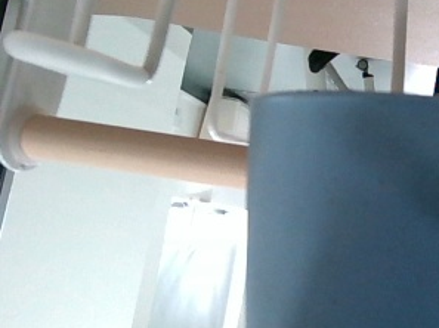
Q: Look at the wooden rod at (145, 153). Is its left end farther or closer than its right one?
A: farther
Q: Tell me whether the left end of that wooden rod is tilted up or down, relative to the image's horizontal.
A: up
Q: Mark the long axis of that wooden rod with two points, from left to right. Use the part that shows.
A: (21, 134) and (248, 169)
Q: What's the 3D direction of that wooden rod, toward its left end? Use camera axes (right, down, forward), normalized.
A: x=-0.91, y=-0.14, z=0.40
